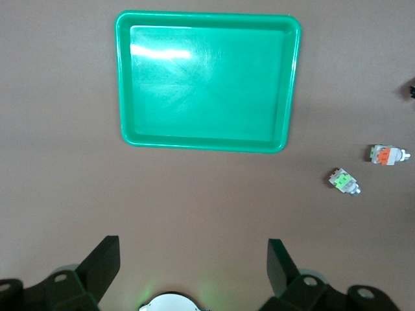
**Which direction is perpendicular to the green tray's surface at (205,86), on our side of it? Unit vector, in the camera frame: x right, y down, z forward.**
x=-0.06, y=0.30, z=-0.95

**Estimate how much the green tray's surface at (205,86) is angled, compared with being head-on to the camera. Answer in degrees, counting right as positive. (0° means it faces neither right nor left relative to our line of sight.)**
-4

